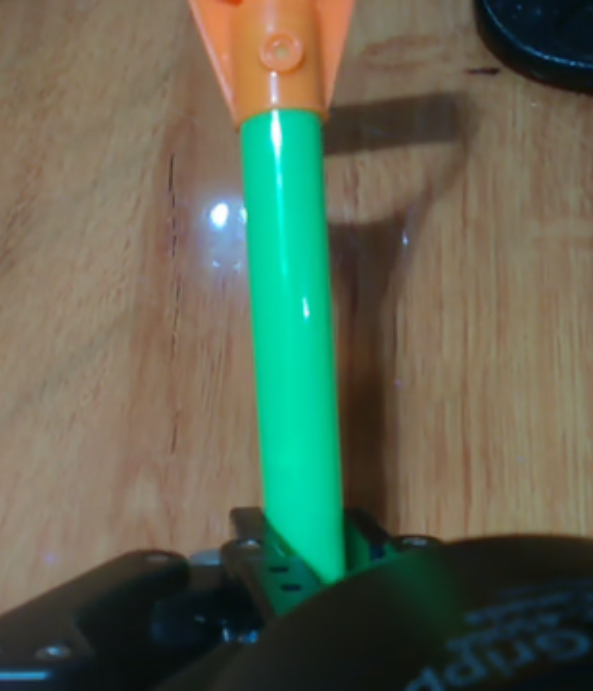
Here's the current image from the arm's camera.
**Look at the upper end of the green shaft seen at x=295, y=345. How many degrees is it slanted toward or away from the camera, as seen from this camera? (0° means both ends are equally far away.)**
2° away

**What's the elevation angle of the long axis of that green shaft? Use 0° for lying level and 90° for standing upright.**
24°

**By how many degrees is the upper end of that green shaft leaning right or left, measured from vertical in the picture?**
3° left

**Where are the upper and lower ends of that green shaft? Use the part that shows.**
x=281, y=110 and x=309, y=581

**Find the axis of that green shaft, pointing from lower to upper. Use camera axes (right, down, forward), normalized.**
x=-0.06, y=-1.00, z=0.03

